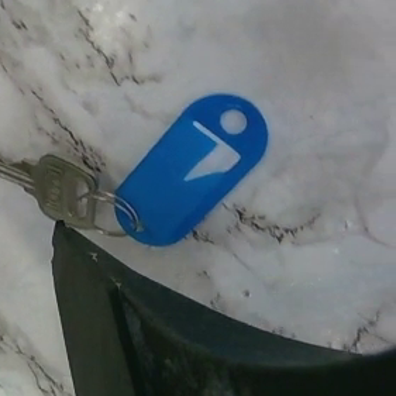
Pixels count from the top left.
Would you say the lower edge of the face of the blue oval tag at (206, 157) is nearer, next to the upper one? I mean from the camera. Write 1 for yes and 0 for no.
0
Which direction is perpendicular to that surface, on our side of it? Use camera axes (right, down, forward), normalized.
(-0.14, 0.27, -0.95)
